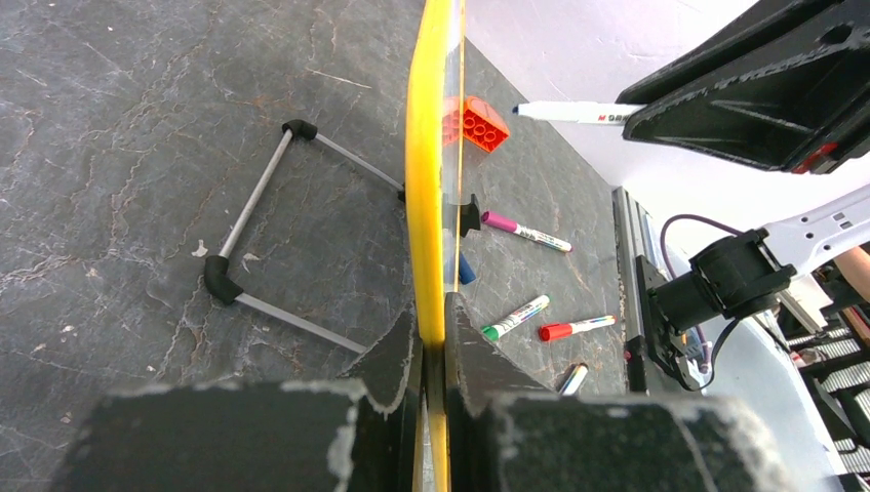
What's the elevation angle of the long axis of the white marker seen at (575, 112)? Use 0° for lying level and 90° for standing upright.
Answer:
35°
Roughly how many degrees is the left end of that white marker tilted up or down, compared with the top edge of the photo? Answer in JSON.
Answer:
{"direction": "up", "degrees": 3}
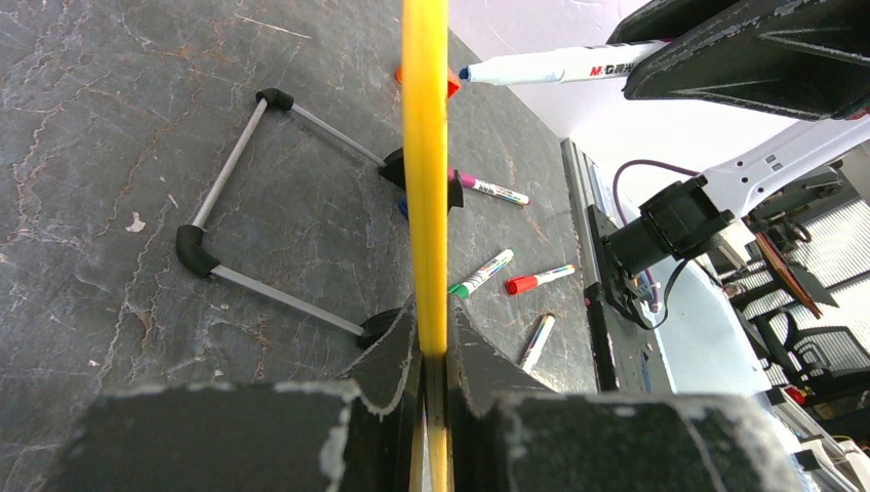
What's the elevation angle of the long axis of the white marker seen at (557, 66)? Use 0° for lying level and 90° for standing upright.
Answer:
39°
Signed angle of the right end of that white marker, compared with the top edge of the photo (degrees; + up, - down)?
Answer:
6
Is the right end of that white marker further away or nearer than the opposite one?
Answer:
further away
